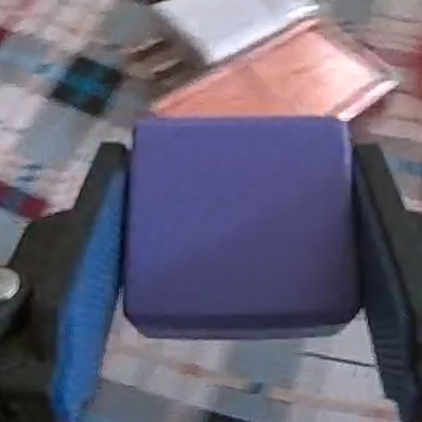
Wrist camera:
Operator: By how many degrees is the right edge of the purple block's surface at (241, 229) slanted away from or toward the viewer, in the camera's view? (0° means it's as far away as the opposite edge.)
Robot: 2 degrees toward
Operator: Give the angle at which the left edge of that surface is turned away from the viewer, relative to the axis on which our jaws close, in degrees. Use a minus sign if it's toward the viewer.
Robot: 3
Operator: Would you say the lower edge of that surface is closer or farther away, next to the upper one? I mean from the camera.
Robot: Closer
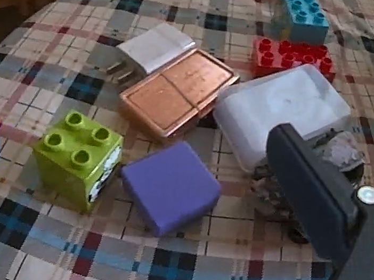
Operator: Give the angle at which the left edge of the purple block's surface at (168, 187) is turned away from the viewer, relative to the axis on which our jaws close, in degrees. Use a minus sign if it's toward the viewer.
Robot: 1
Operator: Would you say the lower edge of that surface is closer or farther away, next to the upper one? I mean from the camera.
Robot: Closer
